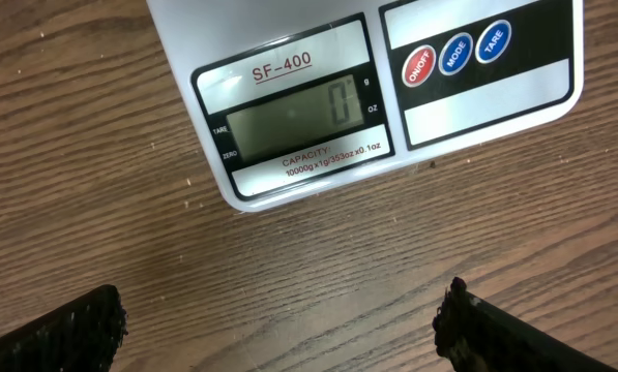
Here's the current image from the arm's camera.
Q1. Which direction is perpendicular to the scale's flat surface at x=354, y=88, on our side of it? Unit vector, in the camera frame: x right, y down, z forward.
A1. [0.09, 0.32, -0.94]

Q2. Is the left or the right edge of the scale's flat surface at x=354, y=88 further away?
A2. right

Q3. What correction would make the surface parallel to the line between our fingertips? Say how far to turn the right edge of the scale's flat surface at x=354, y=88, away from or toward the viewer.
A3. turn it 2 deg toward the viewer

